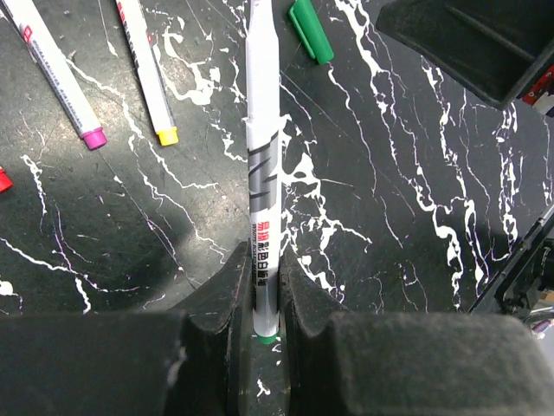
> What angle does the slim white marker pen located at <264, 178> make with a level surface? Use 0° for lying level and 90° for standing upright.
23 degrees
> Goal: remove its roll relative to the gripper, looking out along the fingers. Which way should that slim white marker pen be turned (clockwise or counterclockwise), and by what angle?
0 degrees
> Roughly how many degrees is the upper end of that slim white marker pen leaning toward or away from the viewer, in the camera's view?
Toward by 37 degrees
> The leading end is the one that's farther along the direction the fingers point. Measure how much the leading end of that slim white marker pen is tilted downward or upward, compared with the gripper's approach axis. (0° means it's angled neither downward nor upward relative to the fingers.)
Up by 74 degrees
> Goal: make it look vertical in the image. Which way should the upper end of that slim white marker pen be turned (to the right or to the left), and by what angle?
Turn it right by 1 degree
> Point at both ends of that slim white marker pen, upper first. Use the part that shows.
<261, 0> and <268, 342>
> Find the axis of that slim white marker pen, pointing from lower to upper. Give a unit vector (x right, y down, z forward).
(0.00, -0.83, -0.55)
